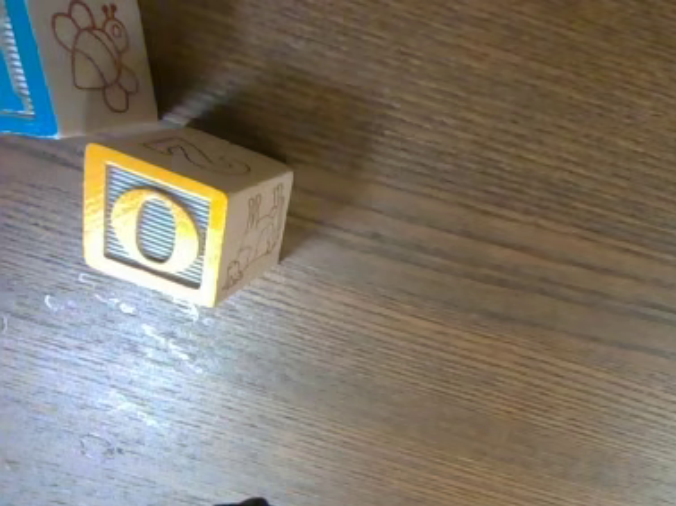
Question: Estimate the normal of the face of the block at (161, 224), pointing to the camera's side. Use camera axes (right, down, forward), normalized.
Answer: (-0.39, 0.33, -0.86)

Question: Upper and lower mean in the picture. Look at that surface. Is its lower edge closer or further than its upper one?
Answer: Further.

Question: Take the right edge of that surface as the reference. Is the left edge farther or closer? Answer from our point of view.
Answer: Farther.

